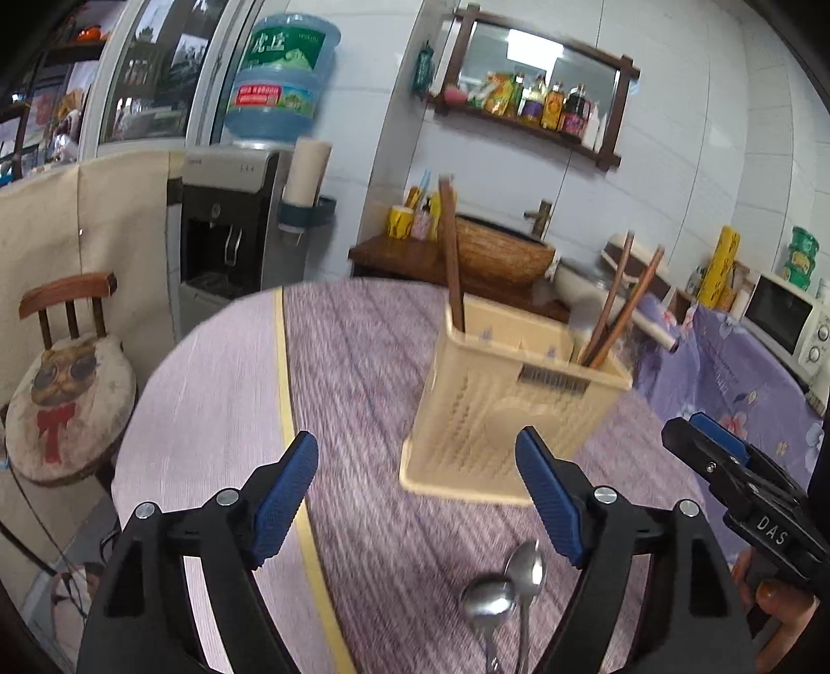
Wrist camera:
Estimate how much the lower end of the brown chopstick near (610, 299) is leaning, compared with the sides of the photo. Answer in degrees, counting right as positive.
-20

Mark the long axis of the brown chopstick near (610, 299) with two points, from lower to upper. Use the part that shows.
(583, 365) and (631, 231)

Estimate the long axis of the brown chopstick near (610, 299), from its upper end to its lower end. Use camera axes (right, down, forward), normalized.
[-0.46, 0.89, -0.01]

